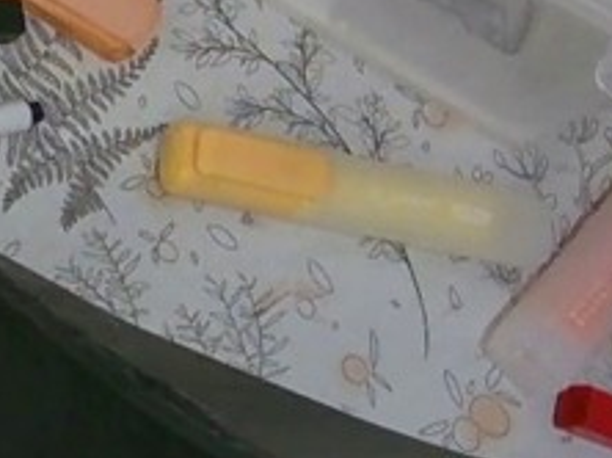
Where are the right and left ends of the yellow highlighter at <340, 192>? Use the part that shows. <552, 239> and <159, 152>
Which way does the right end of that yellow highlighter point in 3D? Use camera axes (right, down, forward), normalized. (0.80, 0.18, 0.57)
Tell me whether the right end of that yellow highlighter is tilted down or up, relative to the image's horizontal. down
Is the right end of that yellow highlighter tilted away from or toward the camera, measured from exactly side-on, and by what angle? away by 36°
